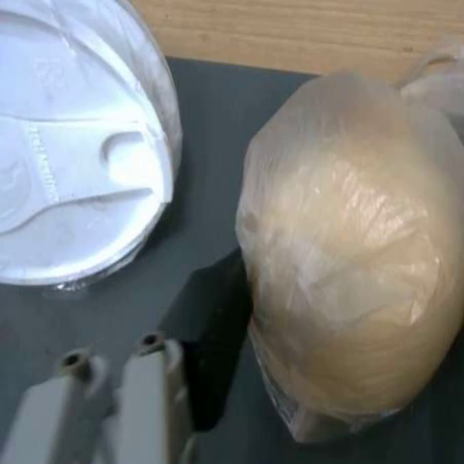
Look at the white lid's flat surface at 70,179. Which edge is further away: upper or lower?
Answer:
The lower edge.
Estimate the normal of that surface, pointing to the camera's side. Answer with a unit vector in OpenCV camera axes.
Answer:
x=0.24, y=0.59, z=-0.77
